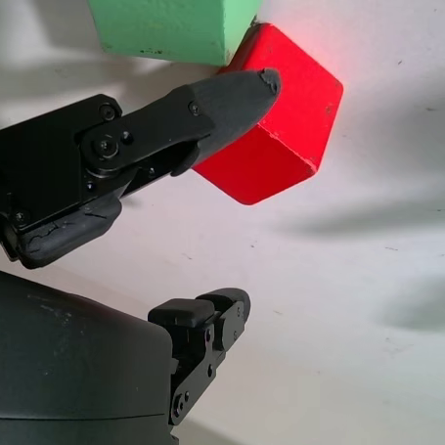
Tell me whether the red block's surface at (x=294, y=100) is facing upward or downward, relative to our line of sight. up
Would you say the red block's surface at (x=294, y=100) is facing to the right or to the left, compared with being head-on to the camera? right
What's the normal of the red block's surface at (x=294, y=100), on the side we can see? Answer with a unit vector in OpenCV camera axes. [0.56, -0.25, -0.79]
